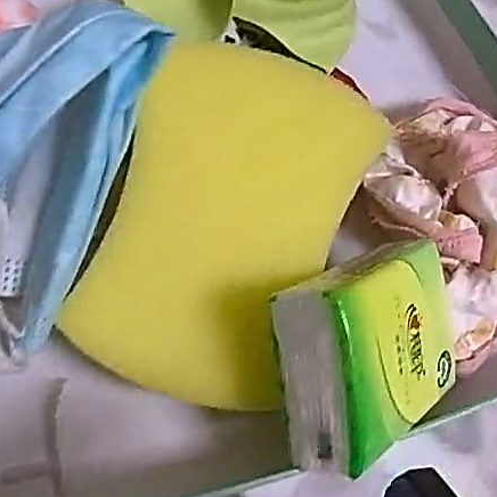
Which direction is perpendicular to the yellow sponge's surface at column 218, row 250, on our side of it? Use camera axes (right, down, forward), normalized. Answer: (0.02, 0.05, -1.00)
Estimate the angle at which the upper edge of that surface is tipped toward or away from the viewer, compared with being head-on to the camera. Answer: 3 deg toward
